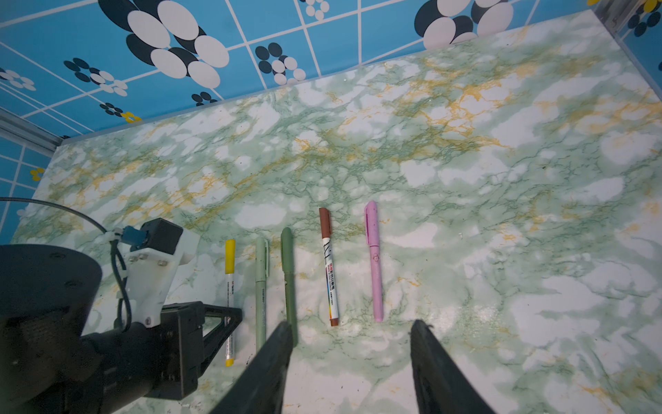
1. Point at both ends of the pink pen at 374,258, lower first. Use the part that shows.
379,321 and 370,201
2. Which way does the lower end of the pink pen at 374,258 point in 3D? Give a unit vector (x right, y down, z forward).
[0.01, 0.93, -0.36]
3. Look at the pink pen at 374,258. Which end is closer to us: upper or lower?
Lower
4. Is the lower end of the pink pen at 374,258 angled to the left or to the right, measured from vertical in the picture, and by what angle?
4 deg right
